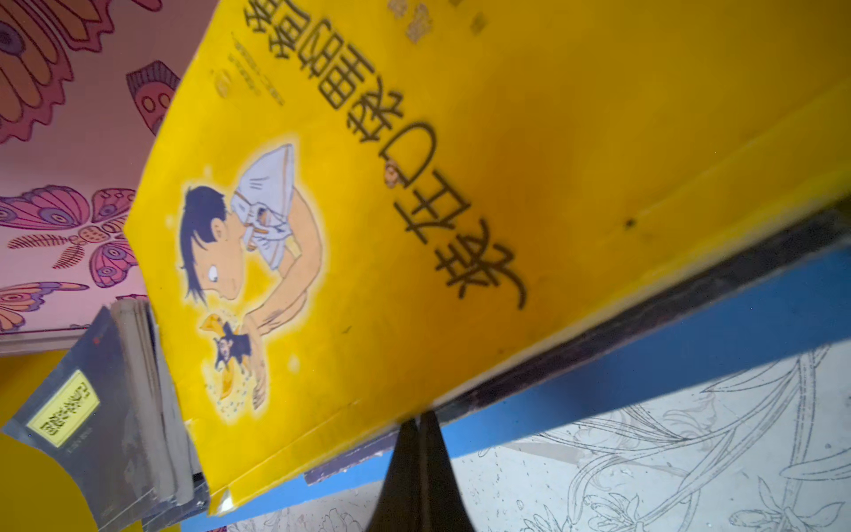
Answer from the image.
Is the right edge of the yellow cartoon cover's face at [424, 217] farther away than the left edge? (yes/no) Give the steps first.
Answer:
Normal (right, down, forward): [-0.48, 0.06, -0.88]
Result: no
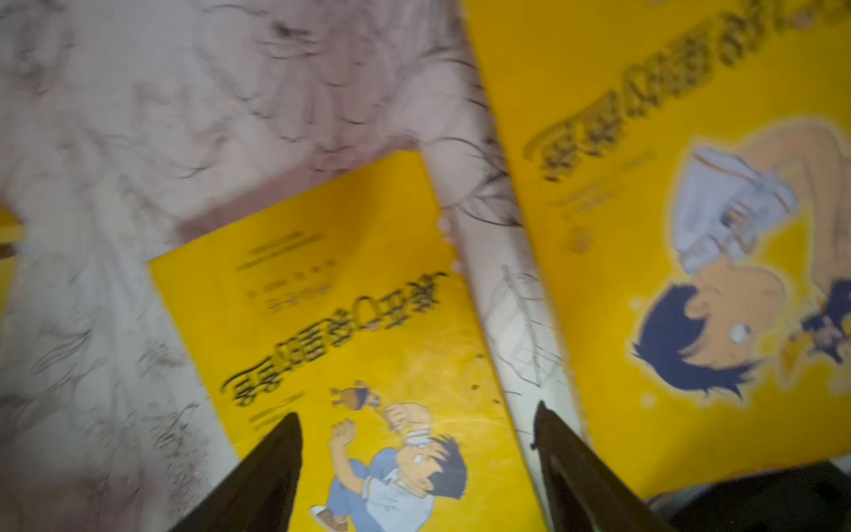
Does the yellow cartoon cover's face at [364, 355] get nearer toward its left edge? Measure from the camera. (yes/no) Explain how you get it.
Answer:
Normal (right, down, forward): [-0.08, 0.26, -0.96]
Result: no
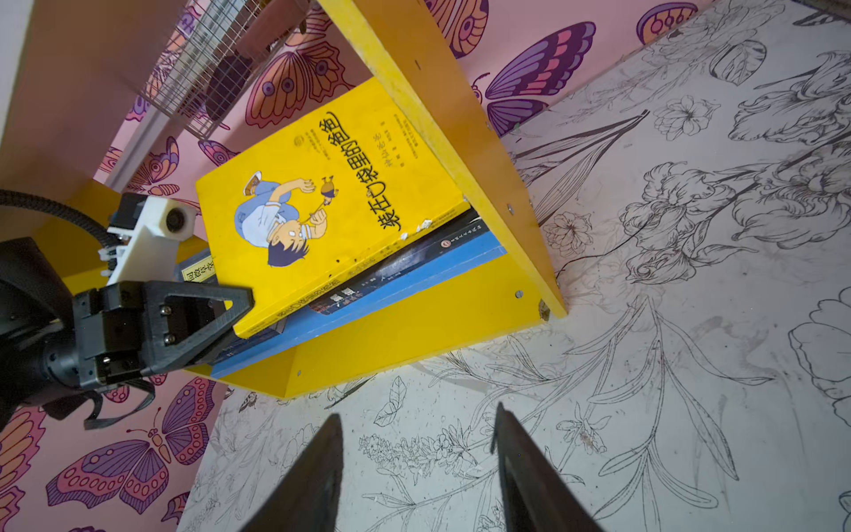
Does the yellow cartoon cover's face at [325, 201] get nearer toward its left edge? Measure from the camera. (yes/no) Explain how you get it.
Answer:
Normal (right, down, forward): [-0.19, -0.23, -0.95]
Result: no
